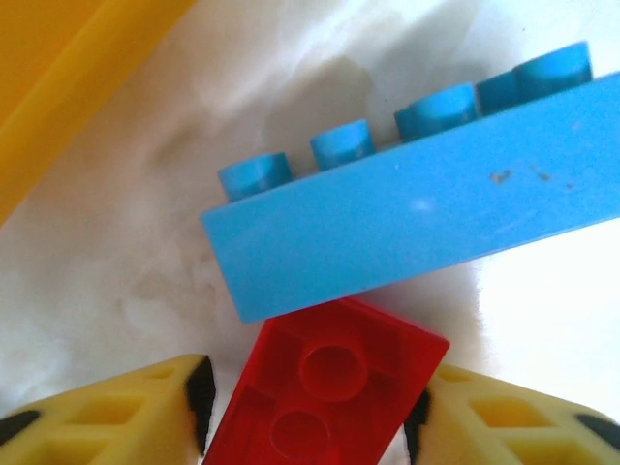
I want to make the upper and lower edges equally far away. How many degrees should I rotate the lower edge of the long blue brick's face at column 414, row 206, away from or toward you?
Turn it toward me by 10°.
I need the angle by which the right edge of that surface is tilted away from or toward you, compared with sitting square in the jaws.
Toward by 5°.
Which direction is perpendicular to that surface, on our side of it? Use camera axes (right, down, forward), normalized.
x=-0.07, y=0.24, z=-0.97
